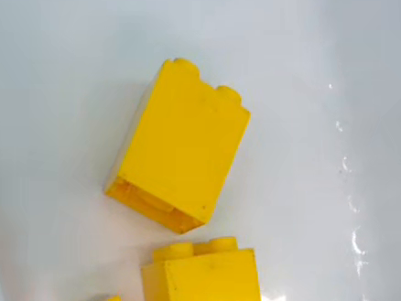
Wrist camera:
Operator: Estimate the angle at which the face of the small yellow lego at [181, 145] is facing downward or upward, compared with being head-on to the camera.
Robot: 14° up
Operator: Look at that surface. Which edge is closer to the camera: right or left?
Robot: Left
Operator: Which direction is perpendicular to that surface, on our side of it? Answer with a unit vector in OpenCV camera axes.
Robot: x=0.31, y=-0.23, z=-0.92
